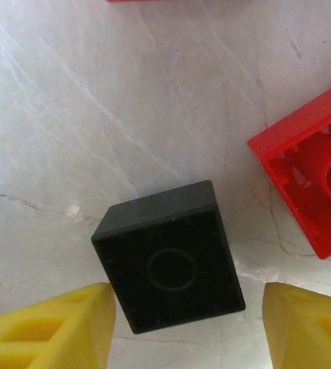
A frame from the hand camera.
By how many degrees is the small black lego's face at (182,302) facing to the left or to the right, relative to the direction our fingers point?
2° to the left
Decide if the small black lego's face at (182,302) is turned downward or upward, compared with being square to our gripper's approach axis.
upward
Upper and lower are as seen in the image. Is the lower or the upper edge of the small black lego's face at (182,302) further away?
the lower edge
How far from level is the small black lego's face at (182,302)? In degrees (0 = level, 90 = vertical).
3°
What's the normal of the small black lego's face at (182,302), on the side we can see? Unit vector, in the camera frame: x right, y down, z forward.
x=-0.10, y=0.30, z=-0.95
